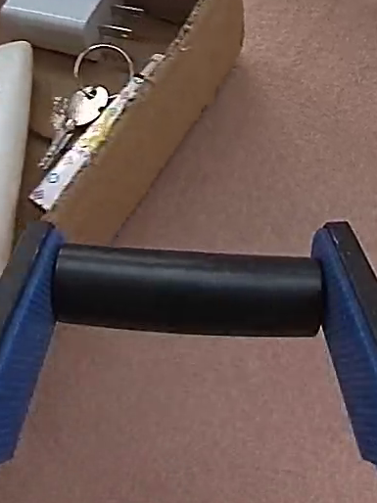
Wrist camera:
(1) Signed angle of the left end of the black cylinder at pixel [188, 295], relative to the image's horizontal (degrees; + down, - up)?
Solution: -4
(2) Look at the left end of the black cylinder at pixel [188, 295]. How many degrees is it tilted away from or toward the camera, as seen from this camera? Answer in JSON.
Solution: {"direction": "toward", "degrees": 2}
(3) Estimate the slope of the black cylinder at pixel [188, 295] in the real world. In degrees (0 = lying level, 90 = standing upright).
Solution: 9 degrees.
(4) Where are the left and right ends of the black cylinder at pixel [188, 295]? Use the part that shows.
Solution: [52, 282] and [324, 300]
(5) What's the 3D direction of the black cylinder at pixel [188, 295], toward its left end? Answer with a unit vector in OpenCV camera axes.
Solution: x=-1.00, y=-0.07, z=-0.02
